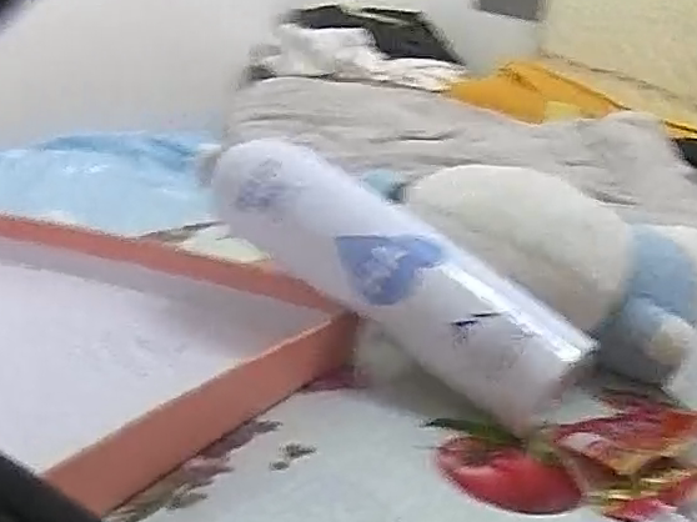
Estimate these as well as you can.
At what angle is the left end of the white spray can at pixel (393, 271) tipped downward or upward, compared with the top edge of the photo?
Up by 35 degrees

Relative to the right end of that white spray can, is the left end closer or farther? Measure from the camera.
Farther

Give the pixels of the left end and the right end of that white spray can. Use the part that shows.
(217, 158) and (561, 397)

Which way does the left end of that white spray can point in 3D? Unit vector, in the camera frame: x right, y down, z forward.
(-0.75, -0.54, 0.39)

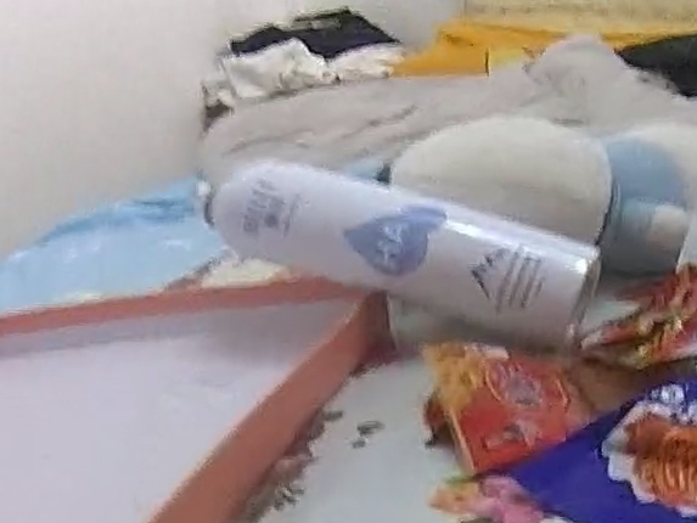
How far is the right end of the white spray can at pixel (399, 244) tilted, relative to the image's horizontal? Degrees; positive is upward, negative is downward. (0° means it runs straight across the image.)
-18

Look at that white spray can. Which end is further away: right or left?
Left

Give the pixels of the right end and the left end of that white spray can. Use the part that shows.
(584, 312) and (211, 191)

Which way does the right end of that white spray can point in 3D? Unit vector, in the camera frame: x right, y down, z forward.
(0.87, 0.31, -0.39)

